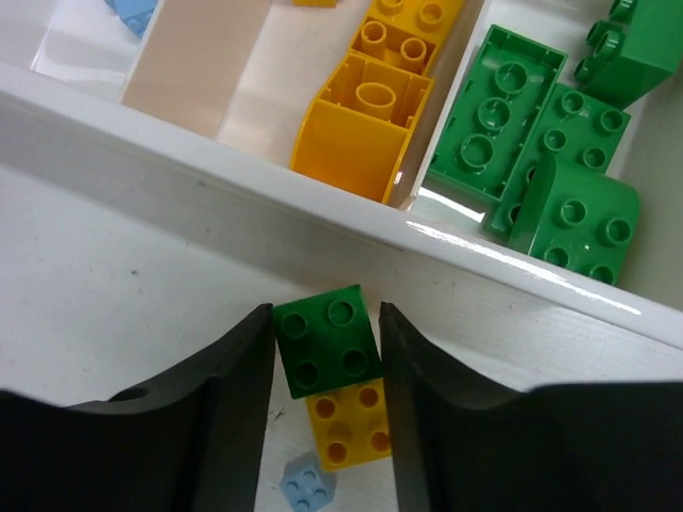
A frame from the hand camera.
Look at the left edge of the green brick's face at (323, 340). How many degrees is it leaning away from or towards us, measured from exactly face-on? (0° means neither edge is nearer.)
5° away.

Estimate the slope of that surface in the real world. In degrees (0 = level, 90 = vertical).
2°.

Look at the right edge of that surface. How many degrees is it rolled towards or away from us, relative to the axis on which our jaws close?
2° towards.

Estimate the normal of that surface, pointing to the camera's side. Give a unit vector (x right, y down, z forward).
x=-0.05, y=-0.08, z=-1.00

